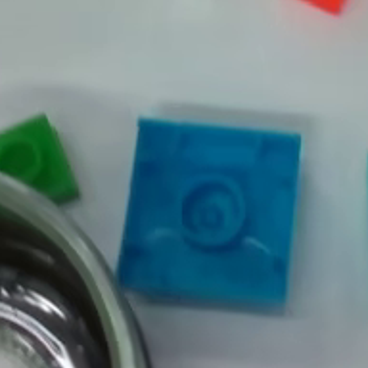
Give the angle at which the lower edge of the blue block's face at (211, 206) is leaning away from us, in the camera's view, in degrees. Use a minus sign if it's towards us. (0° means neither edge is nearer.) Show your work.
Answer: Normal (right, down, forward): [-0.11, -0.15, -0.98]
Result: -7
